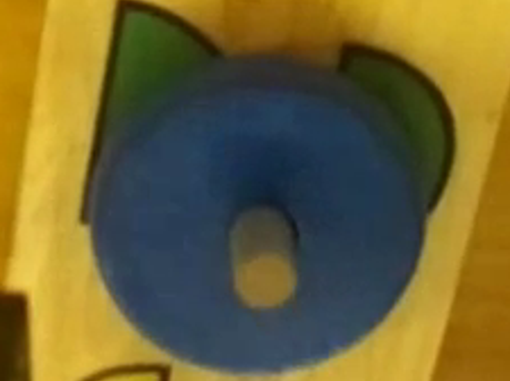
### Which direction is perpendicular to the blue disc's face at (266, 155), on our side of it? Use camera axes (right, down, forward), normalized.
(0.07, 0.38, -0.92)

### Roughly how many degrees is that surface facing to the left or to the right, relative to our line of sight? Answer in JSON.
{"direction": "right", "degrees": 5}

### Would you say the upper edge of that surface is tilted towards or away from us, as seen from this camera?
Towards.

